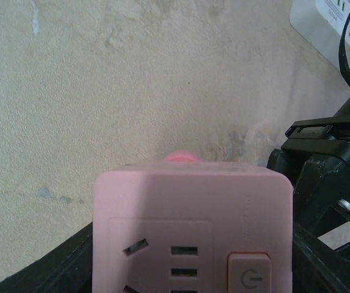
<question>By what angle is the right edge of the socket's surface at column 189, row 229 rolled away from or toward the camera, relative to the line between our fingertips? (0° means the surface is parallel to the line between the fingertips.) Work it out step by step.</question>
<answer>Normal (right, down, forward): x=-0.04, y=-0.04, z=-1.00
Line between the fingertips: x=1.00, y=0.00, z=-0.08
Result: away from the camera by 2°</answer>
